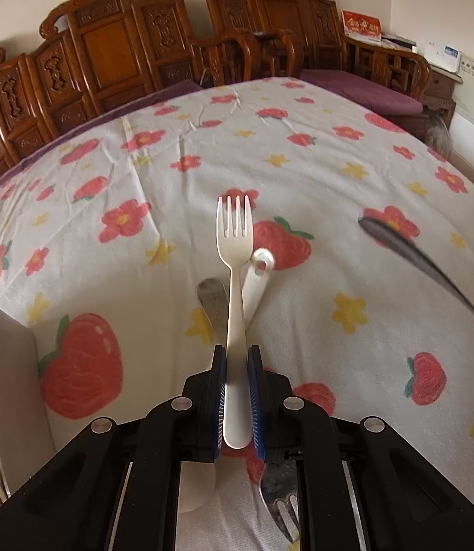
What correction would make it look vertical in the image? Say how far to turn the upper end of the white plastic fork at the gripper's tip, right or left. Turn it 1 deg right
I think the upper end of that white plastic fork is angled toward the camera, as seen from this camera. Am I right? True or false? False
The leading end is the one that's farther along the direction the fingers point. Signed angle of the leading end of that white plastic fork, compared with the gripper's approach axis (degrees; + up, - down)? 41
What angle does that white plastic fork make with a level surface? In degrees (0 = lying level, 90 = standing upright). 3 deg
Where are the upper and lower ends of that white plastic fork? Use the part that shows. (x=234, y=195) and (x=238, y=448)
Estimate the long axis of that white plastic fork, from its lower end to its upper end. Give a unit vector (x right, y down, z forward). (-0.02, -0.80, 0.60)
